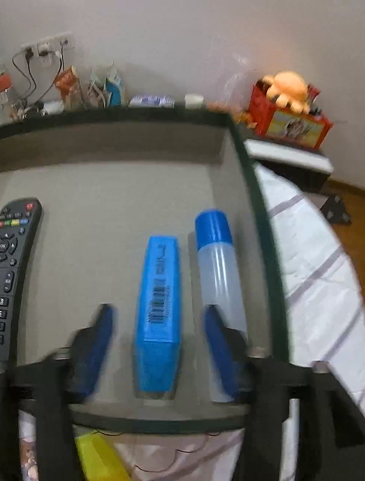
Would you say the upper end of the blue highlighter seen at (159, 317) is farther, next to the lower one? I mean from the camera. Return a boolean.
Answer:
True
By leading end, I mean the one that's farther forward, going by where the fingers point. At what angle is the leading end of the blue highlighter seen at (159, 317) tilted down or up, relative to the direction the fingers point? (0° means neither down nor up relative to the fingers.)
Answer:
47 degrees up
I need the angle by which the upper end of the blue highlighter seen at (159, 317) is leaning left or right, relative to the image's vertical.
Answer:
3 degrees right
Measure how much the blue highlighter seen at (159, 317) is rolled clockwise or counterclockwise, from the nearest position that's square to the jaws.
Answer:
4 degrees clockwise
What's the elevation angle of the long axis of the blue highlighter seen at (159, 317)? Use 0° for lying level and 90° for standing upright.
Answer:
1 degree
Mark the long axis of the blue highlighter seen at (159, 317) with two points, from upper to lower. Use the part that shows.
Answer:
(163, 235) and (155, 398)
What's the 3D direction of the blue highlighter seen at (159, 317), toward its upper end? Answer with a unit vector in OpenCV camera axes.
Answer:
(-0.01, -0.86, 0.52)
